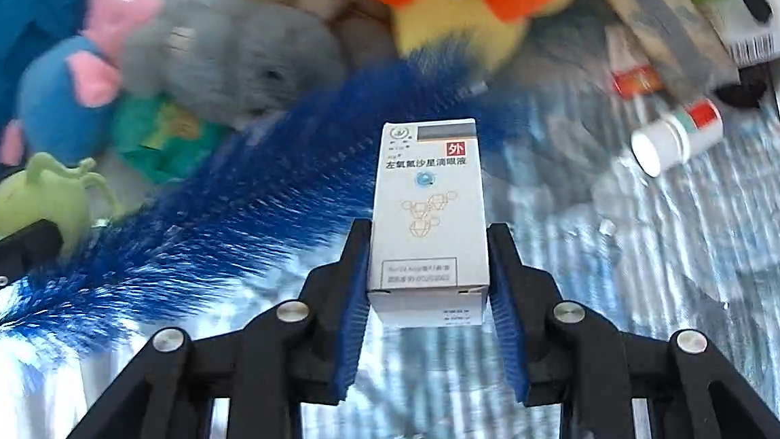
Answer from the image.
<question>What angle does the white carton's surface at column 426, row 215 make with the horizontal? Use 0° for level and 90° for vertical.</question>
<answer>7°.</answer>
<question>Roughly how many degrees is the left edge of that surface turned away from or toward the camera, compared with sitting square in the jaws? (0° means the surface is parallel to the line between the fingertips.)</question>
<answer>Away by 4°.</answer>
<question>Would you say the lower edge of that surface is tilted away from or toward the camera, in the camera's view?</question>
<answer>Toward.</answer>
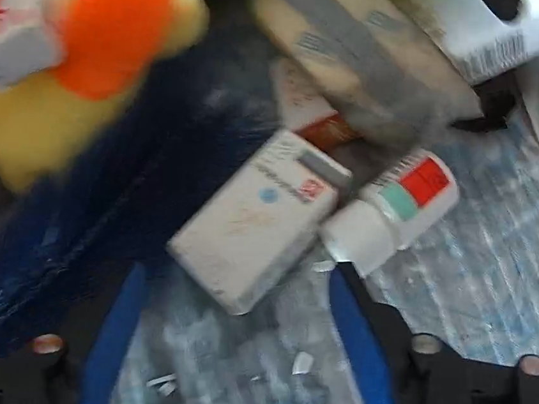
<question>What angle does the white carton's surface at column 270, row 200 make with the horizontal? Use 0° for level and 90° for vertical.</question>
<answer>1°.</answer>
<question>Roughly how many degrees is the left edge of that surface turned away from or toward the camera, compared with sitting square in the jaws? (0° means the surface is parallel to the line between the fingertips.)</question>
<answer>Away by 8°.</answer>
